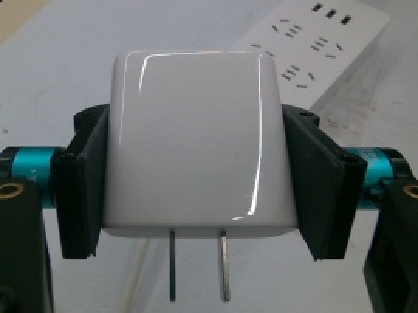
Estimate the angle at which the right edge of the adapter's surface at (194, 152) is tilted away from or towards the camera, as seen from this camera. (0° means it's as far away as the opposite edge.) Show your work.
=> Normal (right, down, forward): [0.07, -0.25, -0.97]
Result: 2 degrees away from the camera
